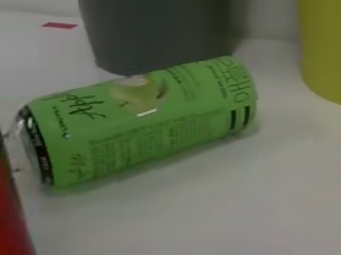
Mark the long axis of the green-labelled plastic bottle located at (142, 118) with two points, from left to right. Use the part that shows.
(14, 155) and (254, 87)
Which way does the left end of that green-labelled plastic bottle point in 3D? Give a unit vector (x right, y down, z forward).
[-0.89, 0.28, -0.36]
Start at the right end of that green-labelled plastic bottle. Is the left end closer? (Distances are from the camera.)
Yes.
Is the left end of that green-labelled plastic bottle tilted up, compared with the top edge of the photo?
No.
